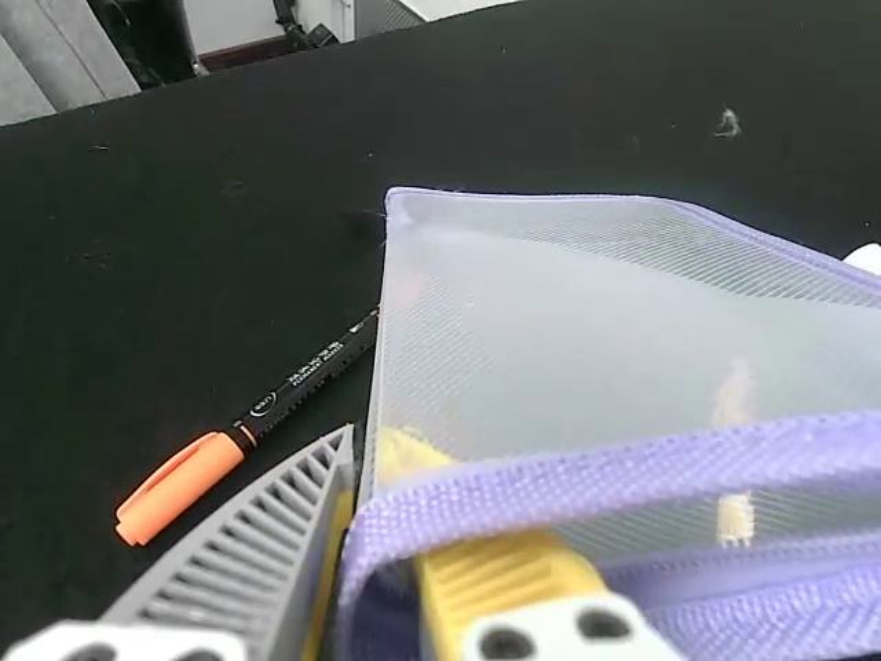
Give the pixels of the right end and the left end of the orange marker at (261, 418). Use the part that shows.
(384, 319) and (118, 533)
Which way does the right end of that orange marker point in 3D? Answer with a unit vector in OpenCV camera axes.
(0.62, -0.55, 0.57)
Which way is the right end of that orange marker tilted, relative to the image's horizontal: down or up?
Up.
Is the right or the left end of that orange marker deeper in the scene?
Right.
